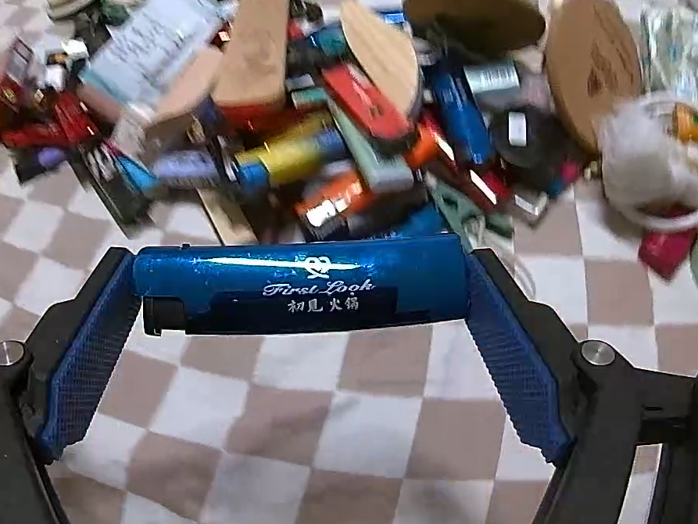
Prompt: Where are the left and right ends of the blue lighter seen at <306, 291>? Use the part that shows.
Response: <131, 296> and <481, 271>

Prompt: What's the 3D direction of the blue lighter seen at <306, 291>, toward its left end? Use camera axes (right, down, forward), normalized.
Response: x=-0.99, y=0.08, z=-0.13

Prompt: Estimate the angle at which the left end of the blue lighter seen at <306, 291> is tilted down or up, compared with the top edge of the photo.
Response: down by 4 degrees

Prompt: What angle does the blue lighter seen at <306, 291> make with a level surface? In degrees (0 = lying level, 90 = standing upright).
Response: 8 degrees

